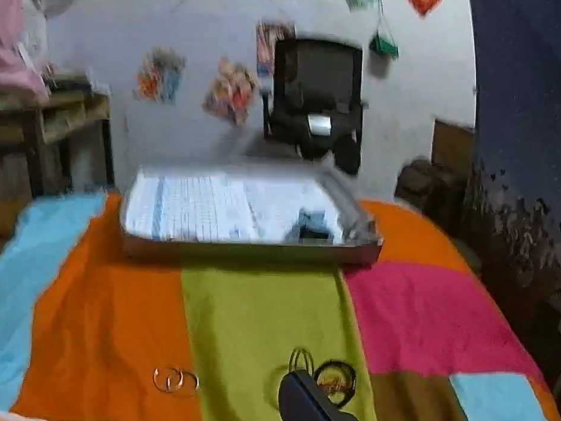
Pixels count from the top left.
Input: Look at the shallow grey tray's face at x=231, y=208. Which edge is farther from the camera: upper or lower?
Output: Upper.
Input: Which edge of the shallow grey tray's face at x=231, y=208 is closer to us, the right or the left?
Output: Left.
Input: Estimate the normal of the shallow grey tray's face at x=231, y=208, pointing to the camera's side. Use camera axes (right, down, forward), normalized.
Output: [0.18, -0.86, -0.47]
